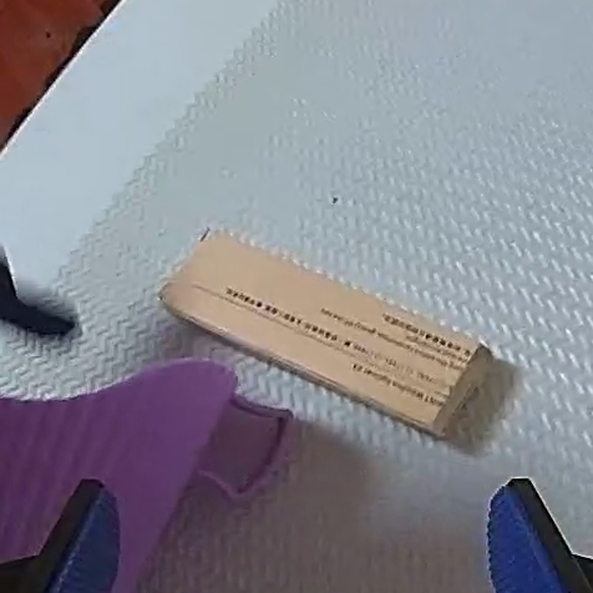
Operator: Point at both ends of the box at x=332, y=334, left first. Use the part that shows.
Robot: x=173, y=262 and x=491, y=406
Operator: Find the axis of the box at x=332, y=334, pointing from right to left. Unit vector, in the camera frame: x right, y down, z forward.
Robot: (-0.82, -0.36, 0.44)
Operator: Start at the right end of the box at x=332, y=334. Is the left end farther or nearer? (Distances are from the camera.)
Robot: Farther.
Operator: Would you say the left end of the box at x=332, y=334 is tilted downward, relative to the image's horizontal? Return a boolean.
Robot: False
